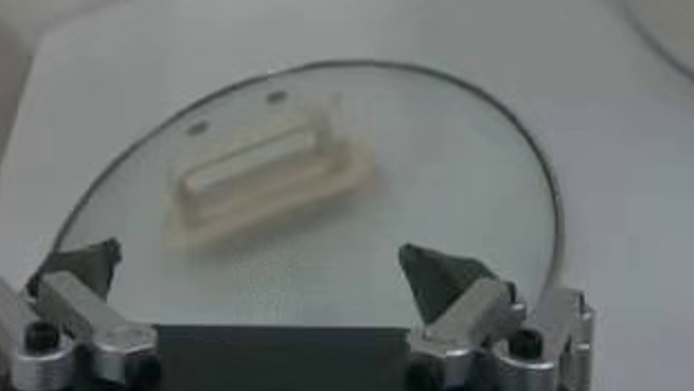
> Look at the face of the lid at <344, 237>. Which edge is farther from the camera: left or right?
Left
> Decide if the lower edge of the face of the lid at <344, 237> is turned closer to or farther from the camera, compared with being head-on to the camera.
Closer
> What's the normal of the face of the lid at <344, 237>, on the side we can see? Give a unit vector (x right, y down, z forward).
(-0.23, -0.67, -0.71)
